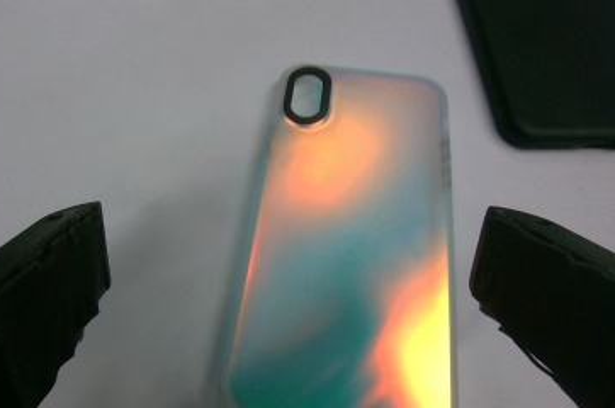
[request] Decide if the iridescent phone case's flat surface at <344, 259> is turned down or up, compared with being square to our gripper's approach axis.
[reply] up
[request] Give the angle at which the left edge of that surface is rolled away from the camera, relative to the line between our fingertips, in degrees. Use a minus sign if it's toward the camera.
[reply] 1
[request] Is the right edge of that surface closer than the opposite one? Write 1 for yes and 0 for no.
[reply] 0
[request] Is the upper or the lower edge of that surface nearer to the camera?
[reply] lower
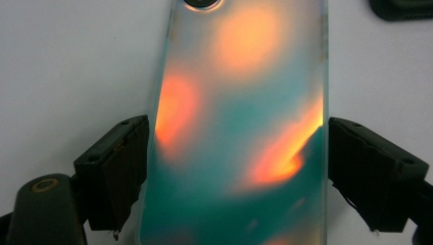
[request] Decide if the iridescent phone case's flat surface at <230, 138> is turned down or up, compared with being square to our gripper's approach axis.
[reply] up
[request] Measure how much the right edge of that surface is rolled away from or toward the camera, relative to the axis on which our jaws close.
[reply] 0 degrees
